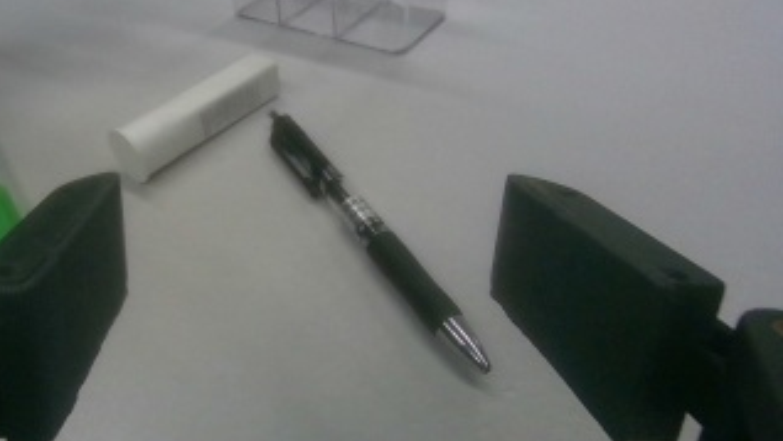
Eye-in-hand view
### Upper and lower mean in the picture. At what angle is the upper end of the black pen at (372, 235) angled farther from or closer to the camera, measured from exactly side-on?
farther from the camera by 39 deg

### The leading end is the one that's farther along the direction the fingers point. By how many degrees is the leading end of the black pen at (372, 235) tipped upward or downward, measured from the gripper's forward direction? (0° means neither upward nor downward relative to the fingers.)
upward by 17 deg

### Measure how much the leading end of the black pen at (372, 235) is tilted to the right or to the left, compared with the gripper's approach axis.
to the left by 24 deg

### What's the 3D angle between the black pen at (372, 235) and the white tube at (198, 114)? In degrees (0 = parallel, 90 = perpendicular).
66 deg

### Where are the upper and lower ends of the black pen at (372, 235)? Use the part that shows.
(268, 117) and (490, 369)

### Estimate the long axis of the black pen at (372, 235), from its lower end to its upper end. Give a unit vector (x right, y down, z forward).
[-0.55, -0.60, 0.58]

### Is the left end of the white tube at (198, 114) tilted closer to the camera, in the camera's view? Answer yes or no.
yes

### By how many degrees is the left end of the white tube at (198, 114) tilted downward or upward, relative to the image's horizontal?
downward by 31 deg

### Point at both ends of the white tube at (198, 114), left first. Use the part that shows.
(118, 162) and (277, 66)

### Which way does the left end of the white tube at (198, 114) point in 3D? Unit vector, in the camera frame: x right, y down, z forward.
[-0.54, 0.56, -0.63]

